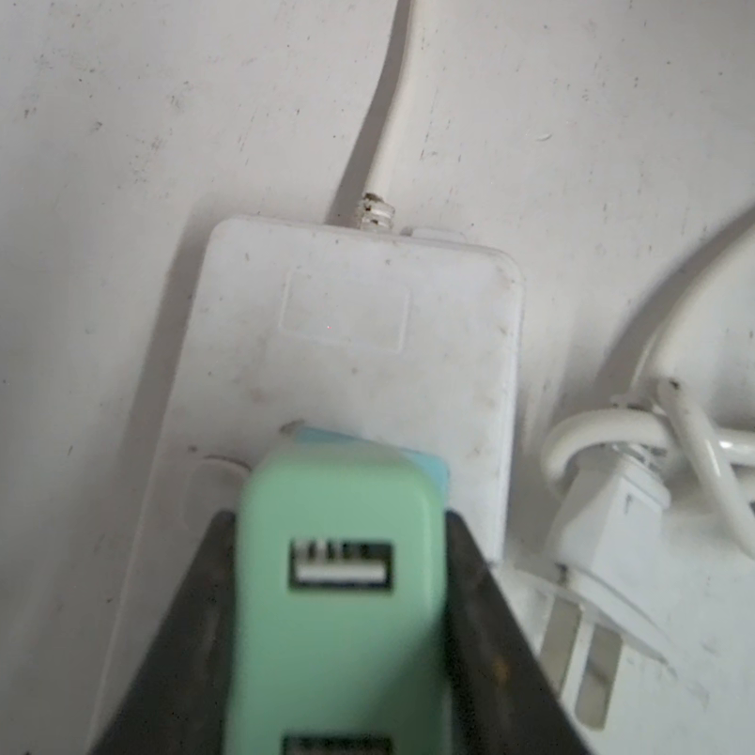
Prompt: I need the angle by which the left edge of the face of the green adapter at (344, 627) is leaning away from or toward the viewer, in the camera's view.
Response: toward the viewer by 1°

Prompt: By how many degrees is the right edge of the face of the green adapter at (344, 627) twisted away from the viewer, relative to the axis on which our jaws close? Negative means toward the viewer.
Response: 0

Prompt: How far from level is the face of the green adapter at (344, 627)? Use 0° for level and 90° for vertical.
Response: 13°

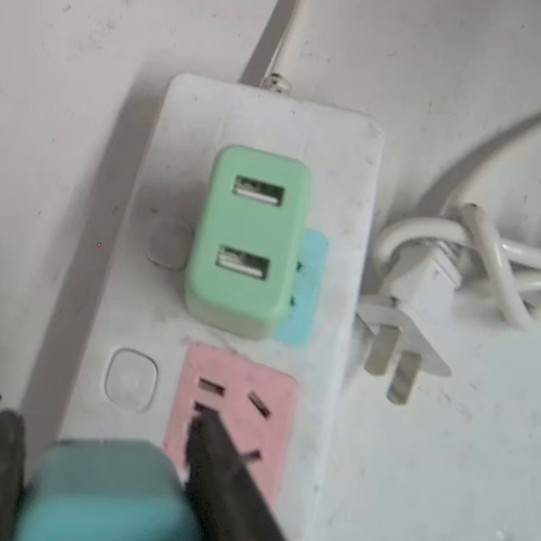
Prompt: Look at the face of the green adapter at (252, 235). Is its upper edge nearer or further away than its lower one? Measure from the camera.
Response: further away

